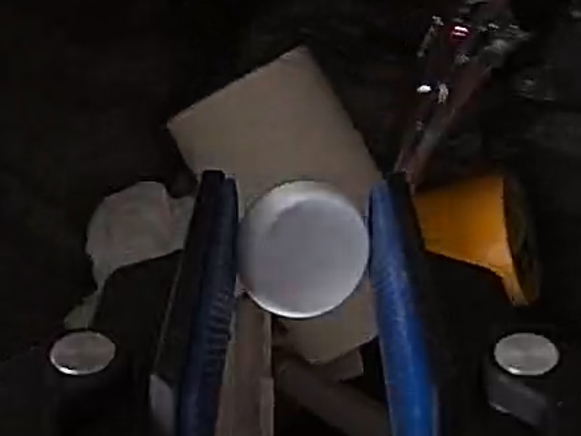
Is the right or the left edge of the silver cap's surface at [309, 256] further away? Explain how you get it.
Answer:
Normal (right, down, forward): (0.21, 0.44, -0.87)
Result: right
